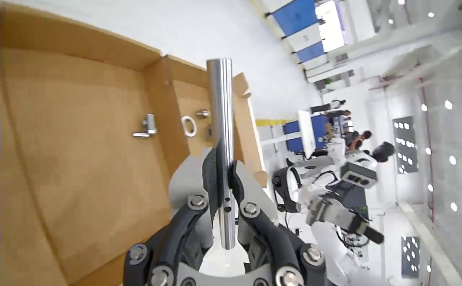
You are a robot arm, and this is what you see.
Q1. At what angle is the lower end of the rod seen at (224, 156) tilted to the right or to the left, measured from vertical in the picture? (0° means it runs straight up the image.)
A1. right by 3°

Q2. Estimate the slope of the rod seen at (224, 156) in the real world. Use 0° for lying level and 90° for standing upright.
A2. 17°

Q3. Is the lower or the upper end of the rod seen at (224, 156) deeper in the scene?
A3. lower

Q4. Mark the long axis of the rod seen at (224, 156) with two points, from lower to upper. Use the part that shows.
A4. (229, 249) and (219, 58)

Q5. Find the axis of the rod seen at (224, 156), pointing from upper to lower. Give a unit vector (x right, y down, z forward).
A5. [0.04, 0.97, 0.24]

